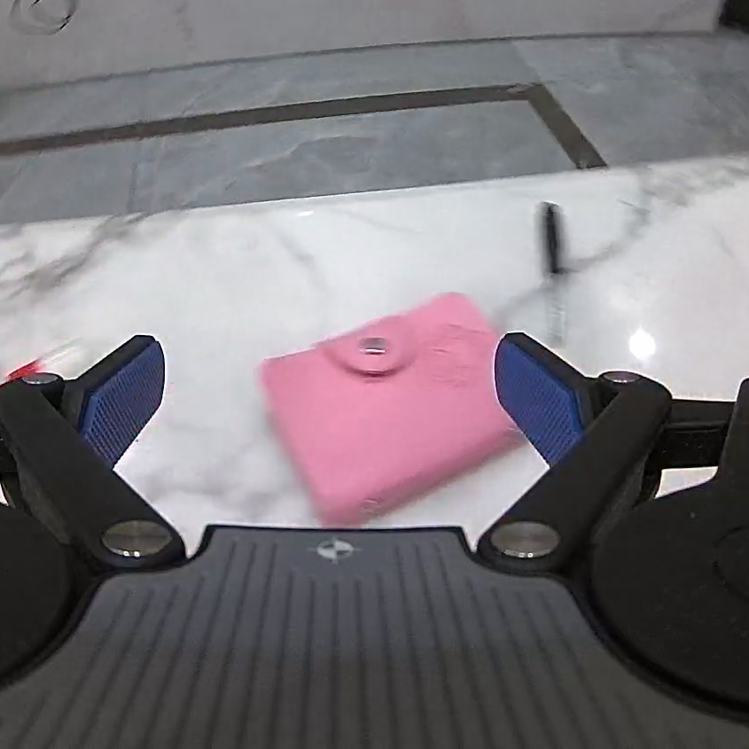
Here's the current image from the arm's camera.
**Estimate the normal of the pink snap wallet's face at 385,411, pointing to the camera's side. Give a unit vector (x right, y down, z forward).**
(0.07, -0.52, -0.85)

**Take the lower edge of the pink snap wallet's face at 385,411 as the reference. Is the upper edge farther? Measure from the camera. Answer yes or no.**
yes

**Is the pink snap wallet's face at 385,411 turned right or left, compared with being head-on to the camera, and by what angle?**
6° right

